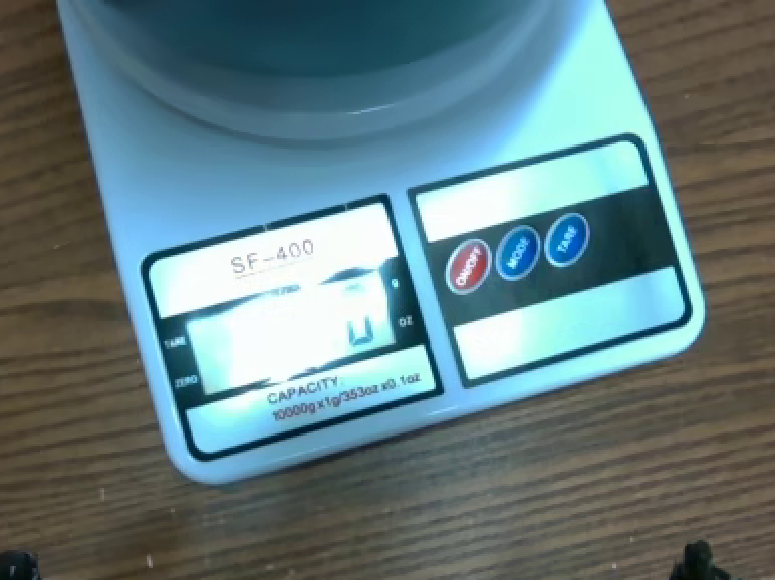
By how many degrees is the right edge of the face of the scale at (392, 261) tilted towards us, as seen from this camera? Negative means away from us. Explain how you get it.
Normal (right, down, forward): (0.10, -0.17, -0.98)
Result: -6
